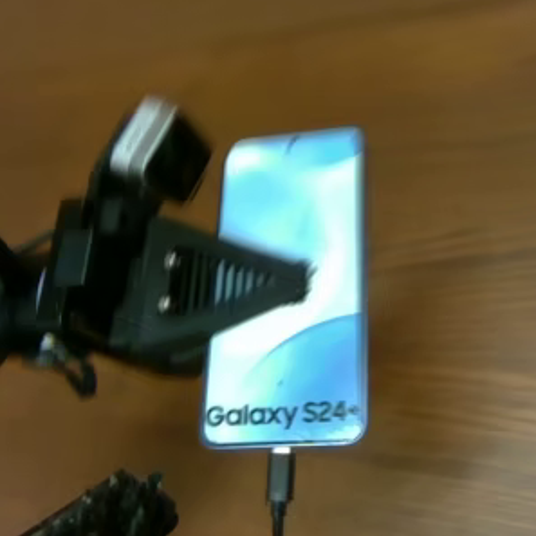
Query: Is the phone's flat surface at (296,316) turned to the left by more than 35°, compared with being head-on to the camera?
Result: No
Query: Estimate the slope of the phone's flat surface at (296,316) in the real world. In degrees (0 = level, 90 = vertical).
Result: 9°
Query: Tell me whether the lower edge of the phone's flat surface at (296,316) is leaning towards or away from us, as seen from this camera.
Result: Towards
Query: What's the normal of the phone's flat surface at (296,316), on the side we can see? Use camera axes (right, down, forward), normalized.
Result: x=-0.35, y=-0.38, z=-0.86
